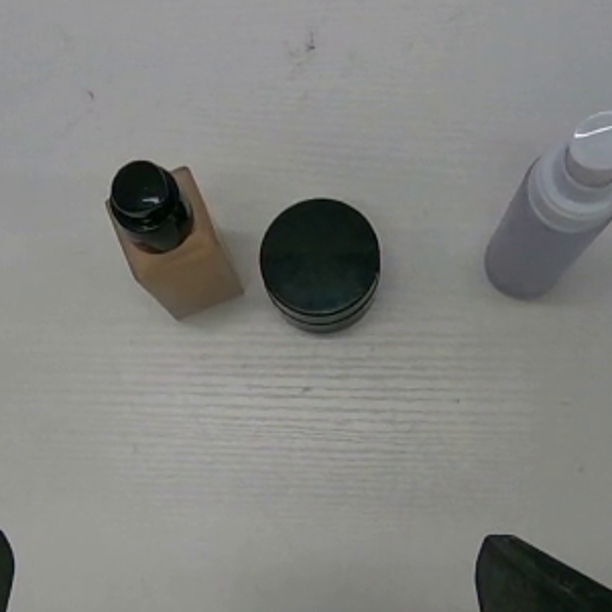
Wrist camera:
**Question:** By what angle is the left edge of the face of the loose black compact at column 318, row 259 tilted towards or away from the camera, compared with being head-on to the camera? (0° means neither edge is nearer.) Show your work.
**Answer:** Normal (right, down, forward): [-0.04, -0.24, -0.97]
Result: 1° away from the camera

